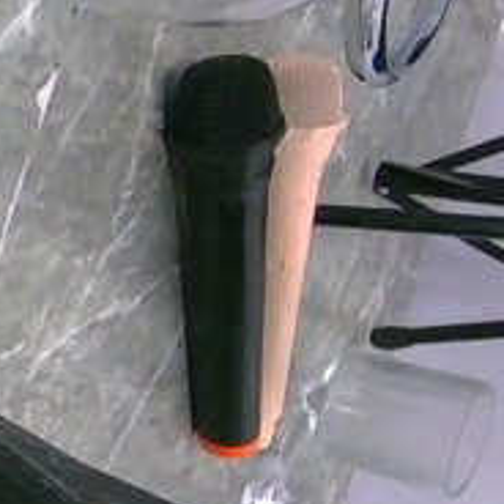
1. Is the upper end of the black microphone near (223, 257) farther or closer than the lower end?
Closer
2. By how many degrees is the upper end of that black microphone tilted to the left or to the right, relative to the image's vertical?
Left by 1°
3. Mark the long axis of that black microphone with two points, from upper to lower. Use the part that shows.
(217, 56) and (227, 458)
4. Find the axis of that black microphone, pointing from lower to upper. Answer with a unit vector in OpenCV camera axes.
[-0.01, -0.79, -0.62]
